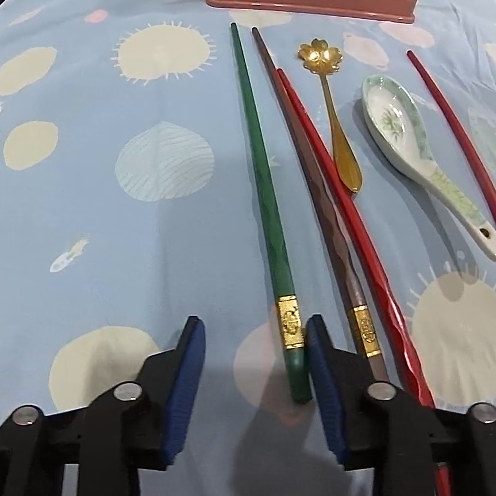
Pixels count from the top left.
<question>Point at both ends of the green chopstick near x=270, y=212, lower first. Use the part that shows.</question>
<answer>x=303, y=403 and x=232, y=23</answer>
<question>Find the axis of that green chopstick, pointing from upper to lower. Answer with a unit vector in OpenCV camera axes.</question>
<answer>x=0.13, y=0.89, z=-0.43</answer>
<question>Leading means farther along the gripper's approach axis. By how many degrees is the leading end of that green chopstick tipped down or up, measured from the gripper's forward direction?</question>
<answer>Up by 47 degrees.</answer>
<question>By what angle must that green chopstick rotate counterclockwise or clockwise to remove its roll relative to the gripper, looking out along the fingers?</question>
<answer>Turn it clockwise by 11 degrees.</answer>
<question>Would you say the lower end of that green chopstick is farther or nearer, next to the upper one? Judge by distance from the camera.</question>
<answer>Nearer.</answer>
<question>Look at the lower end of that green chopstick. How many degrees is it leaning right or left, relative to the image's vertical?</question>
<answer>Right by 11 degrees.</answer>
